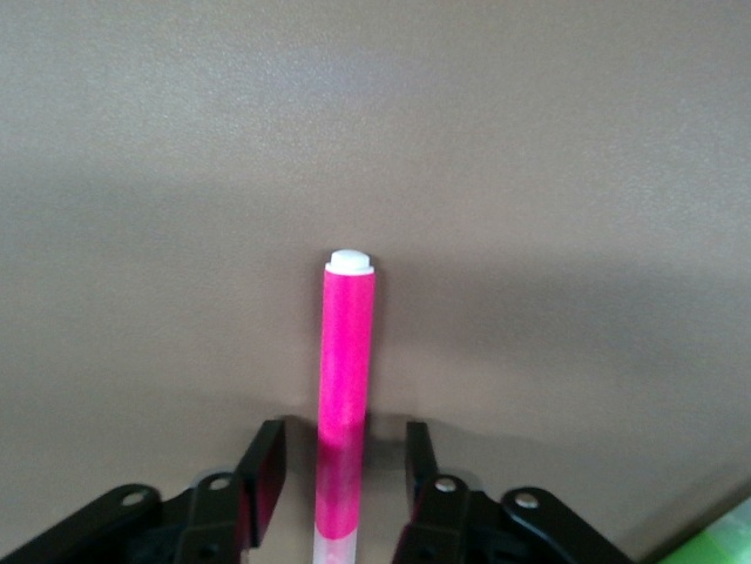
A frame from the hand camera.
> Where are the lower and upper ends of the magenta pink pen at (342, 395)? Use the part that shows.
(334, 563) and (350, 249)
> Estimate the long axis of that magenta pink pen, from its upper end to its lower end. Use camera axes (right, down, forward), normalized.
[-0.06, 0.98, 0.19]
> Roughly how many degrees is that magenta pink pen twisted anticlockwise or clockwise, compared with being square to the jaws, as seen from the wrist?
4° clockwise
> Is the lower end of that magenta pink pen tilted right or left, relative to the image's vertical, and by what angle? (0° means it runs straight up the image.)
3° left
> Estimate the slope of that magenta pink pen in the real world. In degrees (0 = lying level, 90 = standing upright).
0°
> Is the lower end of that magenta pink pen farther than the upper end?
yes
